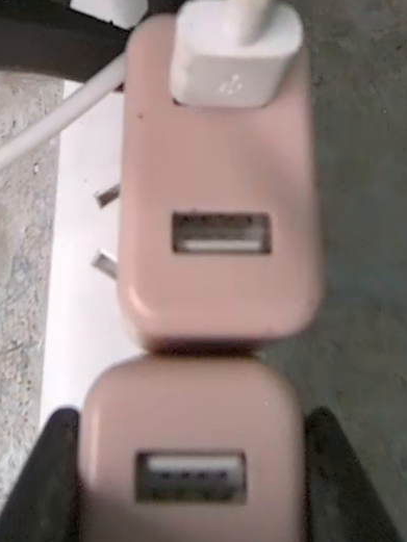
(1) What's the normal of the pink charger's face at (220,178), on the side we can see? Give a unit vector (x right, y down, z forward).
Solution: [0.04, -0.11, -0.99]
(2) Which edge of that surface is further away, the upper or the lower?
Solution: The upper edge
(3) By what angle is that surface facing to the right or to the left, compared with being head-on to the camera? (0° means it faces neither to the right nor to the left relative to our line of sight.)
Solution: 3 degrees to the right
